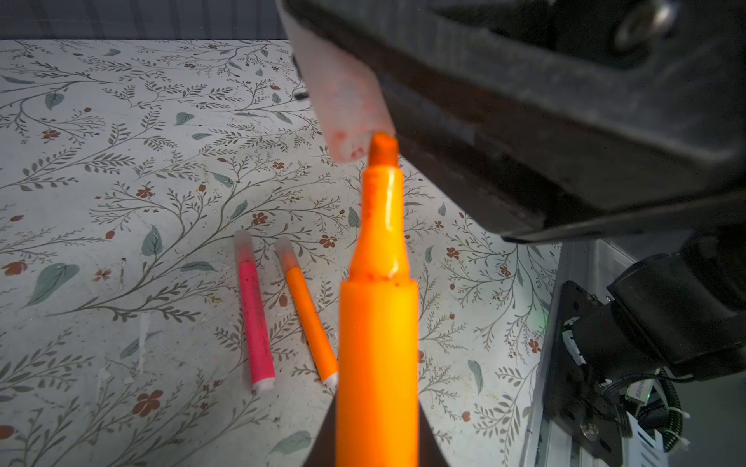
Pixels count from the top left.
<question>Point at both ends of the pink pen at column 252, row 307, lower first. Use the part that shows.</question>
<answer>column 265, row 391 and column 240, row 230</answer>
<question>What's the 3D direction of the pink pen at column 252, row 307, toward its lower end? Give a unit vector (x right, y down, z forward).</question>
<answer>x=0.39, y=0.76, z=-0.52</answer>
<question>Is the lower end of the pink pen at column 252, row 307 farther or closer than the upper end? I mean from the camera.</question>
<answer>Closer.</answer>
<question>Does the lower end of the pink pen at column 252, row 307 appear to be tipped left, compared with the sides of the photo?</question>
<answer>Nope.</answer>
